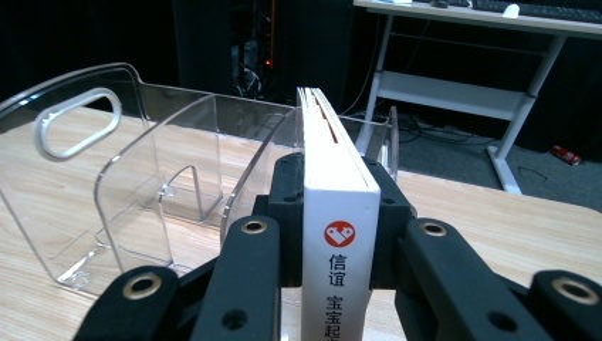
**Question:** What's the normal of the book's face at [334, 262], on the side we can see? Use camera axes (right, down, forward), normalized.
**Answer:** (0.03, 0.34, -0.94)

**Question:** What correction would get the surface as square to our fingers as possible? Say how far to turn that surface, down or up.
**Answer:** turn it up by 2°

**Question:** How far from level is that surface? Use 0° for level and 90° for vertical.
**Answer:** 75°

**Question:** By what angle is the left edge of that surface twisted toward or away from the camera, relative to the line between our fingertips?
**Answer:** toward by 1°

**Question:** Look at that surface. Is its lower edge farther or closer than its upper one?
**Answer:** farther

